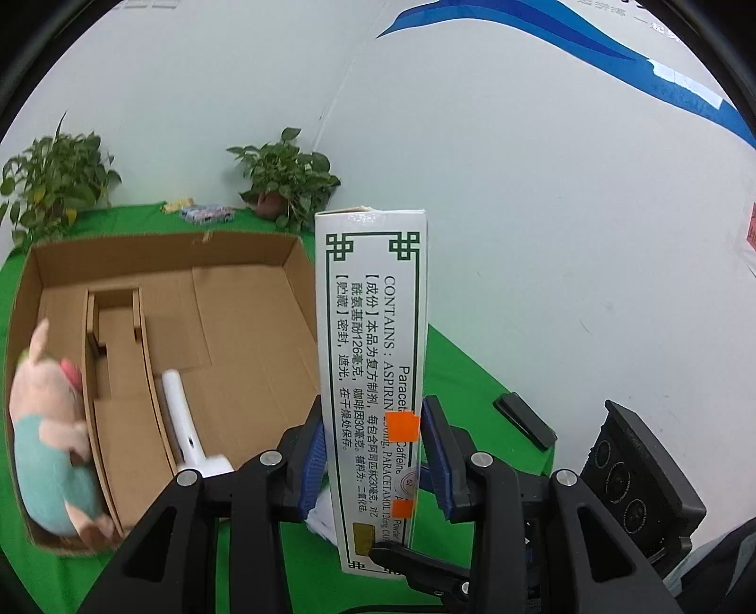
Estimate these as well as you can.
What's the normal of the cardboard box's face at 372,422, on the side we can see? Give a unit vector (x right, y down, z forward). x=-0.15, y=0.09, z=-0.99
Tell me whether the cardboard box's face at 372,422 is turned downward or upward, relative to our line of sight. Downward.
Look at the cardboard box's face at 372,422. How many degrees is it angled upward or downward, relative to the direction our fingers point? 7° upward.
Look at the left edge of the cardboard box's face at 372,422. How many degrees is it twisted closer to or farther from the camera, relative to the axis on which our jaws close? 9° farther from the camera.
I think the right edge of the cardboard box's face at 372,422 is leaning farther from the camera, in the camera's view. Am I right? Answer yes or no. No.
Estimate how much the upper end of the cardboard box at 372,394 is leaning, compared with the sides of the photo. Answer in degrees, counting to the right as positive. 0
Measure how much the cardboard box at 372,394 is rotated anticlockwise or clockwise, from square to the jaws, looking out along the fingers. 0°.
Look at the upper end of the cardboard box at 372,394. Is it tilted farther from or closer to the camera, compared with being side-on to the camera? Closer to the camera.
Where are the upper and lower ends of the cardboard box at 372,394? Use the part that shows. 372,209 and 374,577
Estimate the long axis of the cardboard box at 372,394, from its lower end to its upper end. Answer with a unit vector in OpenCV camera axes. x=0.00, y=-1.00, z=-0.10
